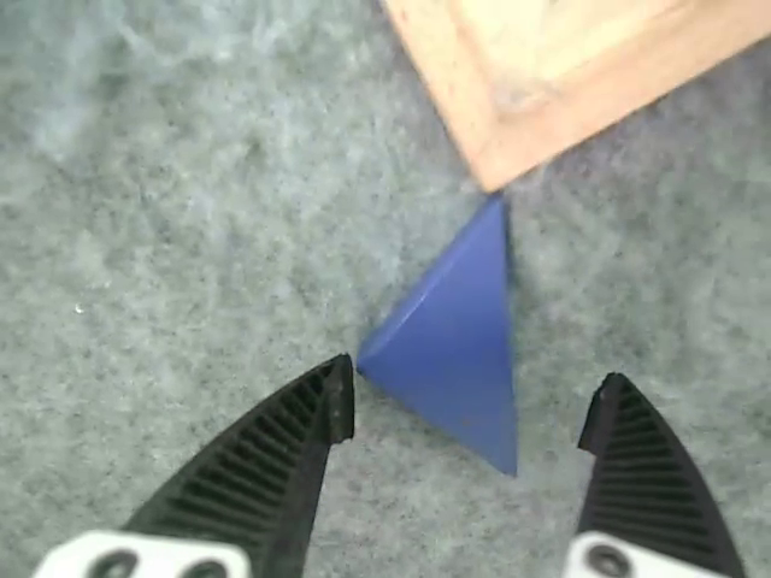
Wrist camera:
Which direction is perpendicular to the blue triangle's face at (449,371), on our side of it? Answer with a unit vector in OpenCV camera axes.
x=0.04, y=0.31, z=-0.95
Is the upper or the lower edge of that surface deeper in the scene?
lower
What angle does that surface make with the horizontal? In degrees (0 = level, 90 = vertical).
1°
